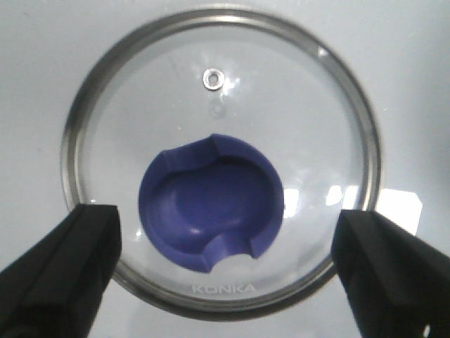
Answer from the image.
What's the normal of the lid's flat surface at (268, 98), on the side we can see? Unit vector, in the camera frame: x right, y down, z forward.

(-0.05, 0.23, -0.97)

